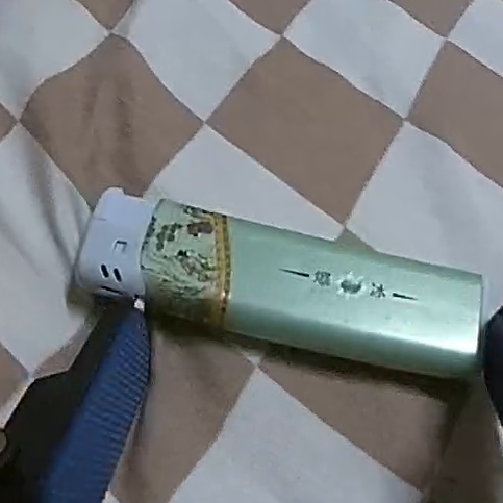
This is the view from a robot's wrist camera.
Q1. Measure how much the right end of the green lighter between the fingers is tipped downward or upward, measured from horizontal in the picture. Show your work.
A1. Ends: right column 485, row 336; left column 81, row 234
Result: downward by 14 degrees

